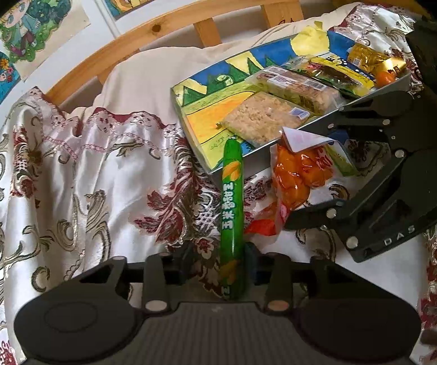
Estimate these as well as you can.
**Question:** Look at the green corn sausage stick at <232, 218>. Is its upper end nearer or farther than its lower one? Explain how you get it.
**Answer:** Ends: upper <233, 136>; lower <229, 299>
Axis, lower to upper (right, down, forward): [0.04, -0.92, 0.38]
Result: Farther.

